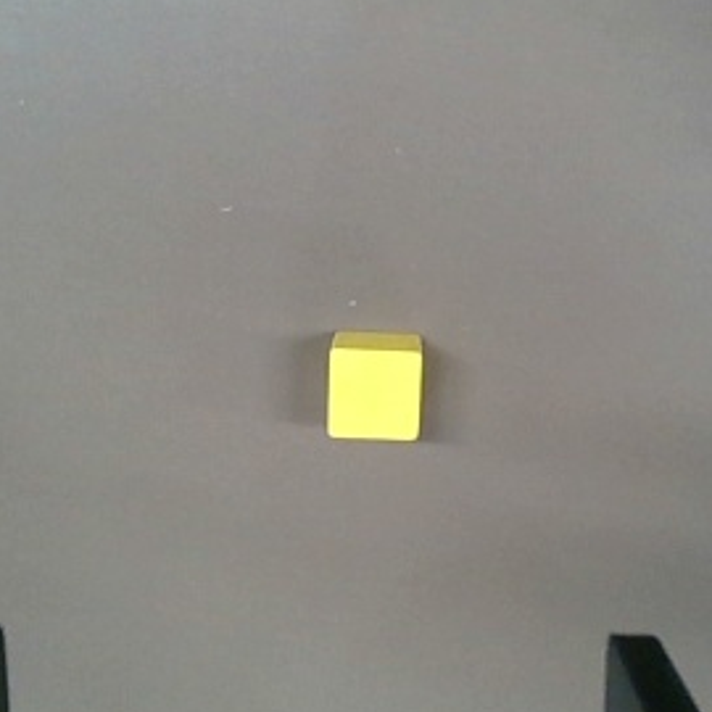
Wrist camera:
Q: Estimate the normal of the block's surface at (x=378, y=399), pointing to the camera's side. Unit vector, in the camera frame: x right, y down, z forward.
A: [-0.06, 0.17, -0.98]
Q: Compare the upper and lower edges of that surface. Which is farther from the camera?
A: lower
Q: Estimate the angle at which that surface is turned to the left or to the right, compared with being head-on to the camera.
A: left by 2 degrees
